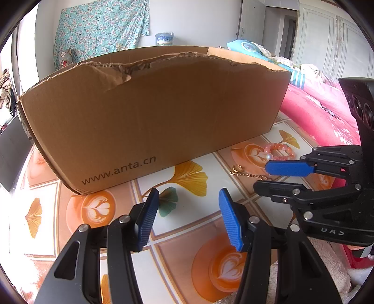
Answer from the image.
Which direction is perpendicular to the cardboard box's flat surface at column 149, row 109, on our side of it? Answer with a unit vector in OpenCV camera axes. x=0.47, y=0.66, z=-0.59
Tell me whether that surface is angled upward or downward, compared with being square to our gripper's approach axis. Down
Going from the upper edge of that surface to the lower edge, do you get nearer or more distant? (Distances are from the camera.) More distant
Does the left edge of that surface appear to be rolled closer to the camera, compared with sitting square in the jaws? Yes
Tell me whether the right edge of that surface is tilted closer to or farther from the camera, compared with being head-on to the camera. Farther
